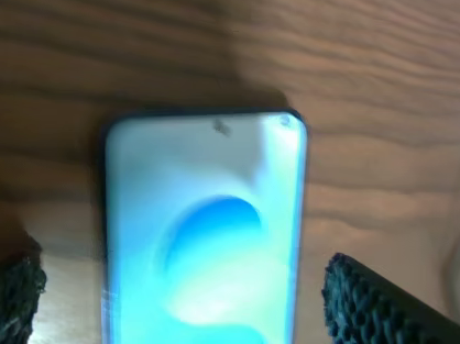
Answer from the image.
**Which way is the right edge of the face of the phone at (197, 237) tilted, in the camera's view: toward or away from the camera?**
Away from the camera

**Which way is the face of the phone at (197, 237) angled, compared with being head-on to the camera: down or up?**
Down

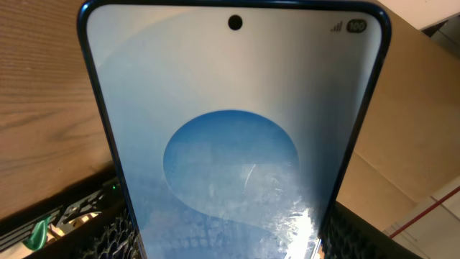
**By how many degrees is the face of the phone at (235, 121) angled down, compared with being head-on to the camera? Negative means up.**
24

